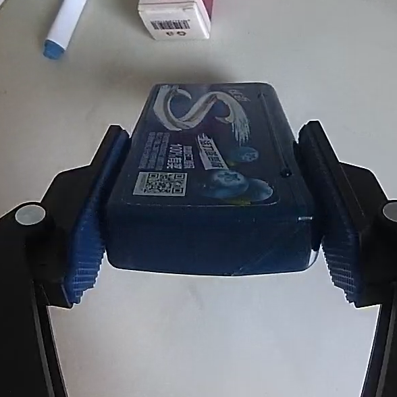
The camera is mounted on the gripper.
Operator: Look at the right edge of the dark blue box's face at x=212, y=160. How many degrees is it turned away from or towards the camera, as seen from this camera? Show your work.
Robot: Normal (right, down, forward): x=-0.01, y=-0.79, z=-0.62
Result: 0 deg
